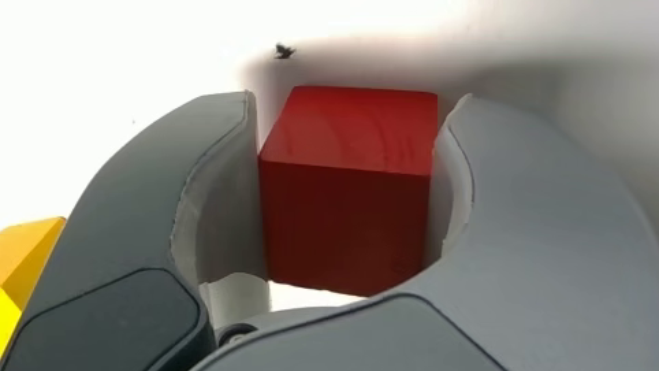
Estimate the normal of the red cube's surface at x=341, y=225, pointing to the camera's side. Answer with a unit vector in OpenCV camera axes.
x=-0.17, y=0.52, z=-0.83
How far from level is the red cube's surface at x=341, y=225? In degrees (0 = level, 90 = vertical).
6 degrees
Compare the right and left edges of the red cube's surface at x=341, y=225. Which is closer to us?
the right edge
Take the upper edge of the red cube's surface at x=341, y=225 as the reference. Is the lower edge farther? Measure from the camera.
yes
